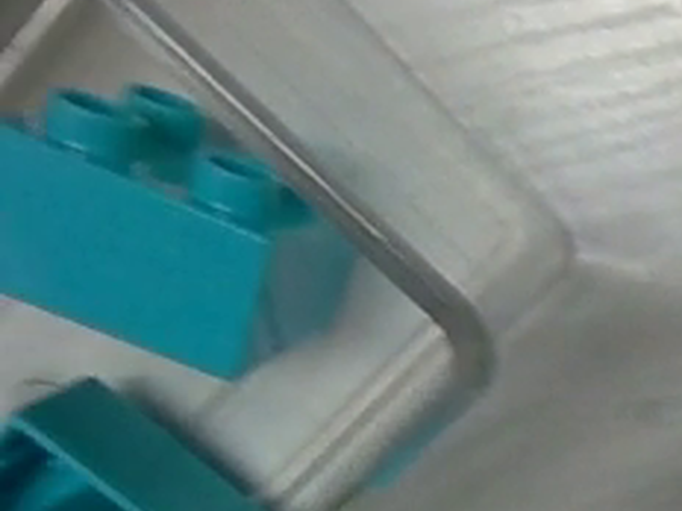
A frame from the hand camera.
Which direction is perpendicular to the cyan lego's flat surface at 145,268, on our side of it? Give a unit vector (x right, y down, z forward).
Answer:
[-0.35, 0.14, -0.92]
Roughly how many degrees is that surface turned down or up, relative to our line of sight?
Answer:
Down by 11 deg.
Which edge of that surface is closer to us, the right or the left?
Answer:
Right.
